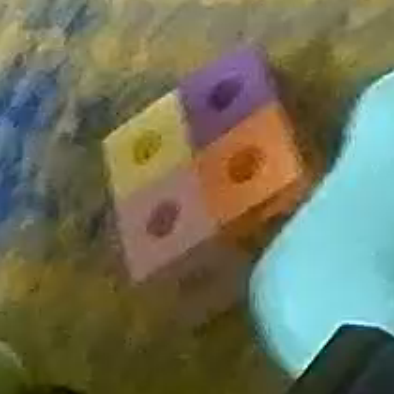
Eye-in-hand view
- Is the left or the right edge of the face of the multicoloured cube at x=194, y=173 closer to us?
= the right edge
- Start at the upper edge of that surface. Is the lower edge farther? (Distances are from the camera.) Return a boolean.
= false
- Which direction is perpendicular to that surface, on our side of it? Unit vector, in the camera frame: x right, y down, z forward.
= [-0.57, -0.50, -0.65]
